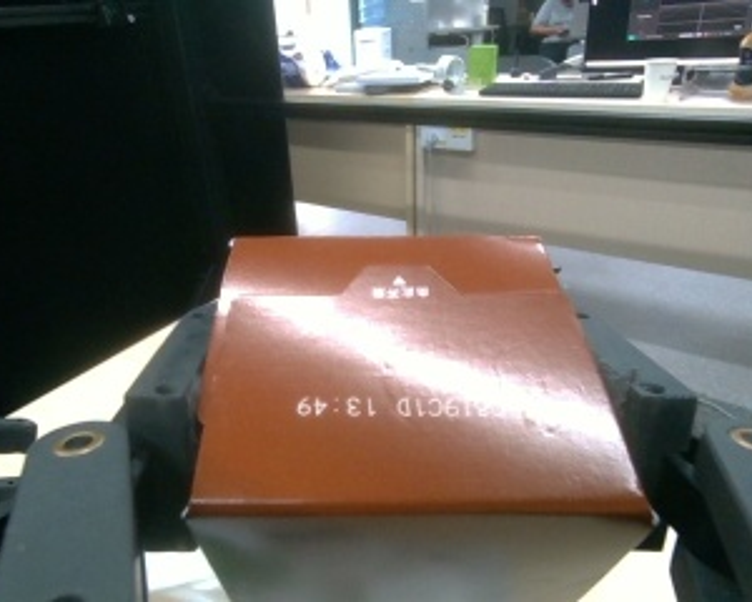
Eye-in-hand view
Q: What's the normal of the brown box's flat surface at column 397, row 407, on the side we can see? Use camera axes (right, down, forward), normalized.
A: (0.04, -0.71, -0.70)
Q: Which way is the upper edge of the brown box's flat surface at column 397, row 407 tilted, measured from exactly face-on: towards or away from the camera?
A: Away.
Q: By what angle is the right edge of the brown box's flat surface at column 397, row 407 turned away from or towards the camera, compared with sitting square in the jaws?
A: 1 degree towards.
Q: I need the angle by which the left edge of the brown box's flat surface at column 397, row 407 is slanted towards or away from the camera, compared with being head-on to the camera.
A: 5 degrees towards.
